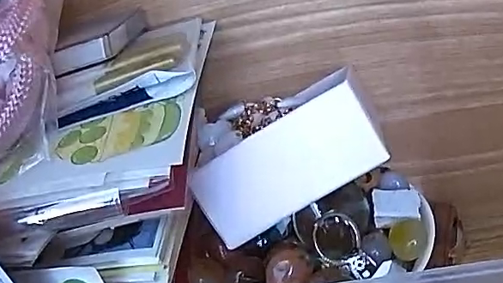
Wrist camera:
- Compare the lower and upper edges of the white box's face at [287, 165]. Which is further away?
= lower
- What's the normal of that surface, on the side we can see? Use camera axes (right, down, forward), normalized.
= [-0.16, 0.28, -0.95]
